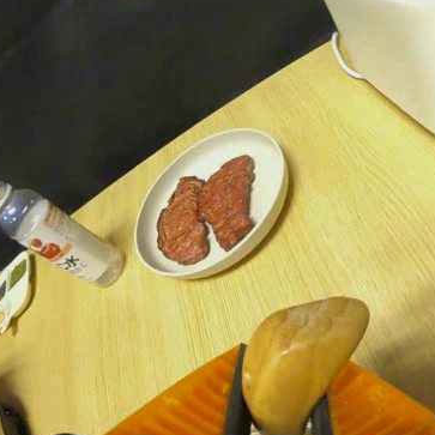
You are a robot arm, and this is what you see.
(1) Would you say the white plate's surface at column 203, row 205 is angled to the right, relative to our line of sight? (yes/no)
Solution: No
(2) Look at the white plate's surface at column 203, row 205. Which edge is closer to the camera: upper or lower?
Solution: Lower
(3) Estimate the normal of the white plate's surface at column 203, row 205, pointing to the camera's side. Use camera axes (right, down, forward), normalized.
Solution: [-0.60, -0.46, -0.65]
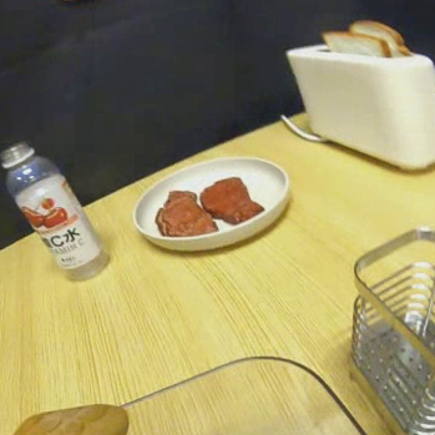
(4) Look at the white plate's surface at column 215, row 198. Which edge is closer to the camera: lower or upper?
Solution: Lower
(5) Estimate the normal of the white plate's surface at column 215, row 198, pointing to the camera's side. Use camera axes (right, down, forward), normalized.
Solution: [-0.26, -0.83, -0.50]
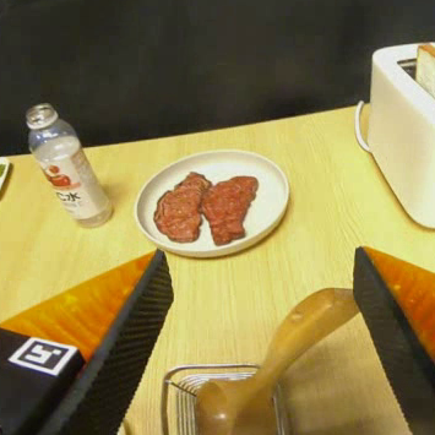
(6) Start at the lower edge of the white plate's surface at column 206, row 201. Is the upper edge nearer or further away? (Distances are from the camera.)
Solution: Further away
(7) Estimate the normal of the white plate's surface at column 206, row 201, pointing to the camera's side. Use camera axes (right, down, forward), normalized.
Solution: [-0.23, -0.63, -0.74]
